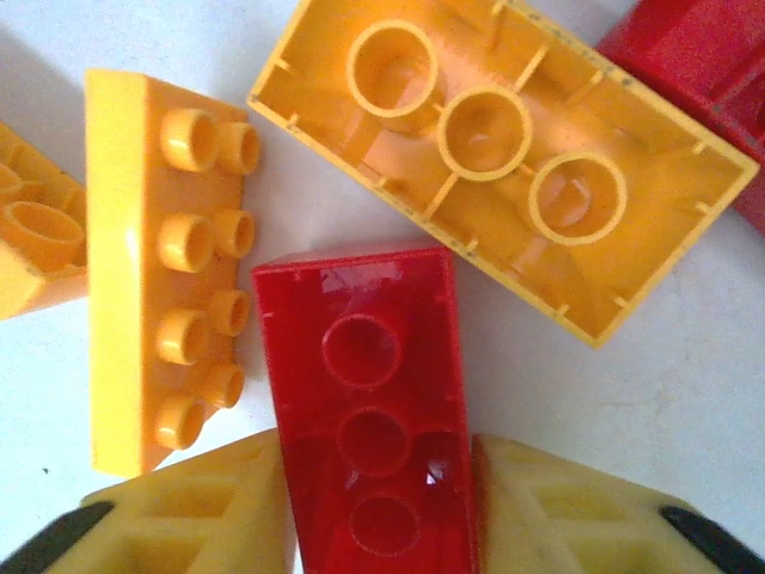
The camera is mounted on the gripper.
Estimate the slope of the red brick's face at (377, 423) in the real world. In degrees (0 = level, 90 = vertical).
6°.
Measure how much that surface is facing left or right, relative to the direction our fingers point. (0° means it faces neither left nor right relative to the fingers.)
Left by 3°.
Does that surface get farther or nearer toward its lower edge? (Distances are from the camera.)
Farther.
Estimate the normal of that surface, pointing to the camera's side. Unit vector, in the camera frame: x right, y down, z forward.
[-0.06, 0.20, -0.98]
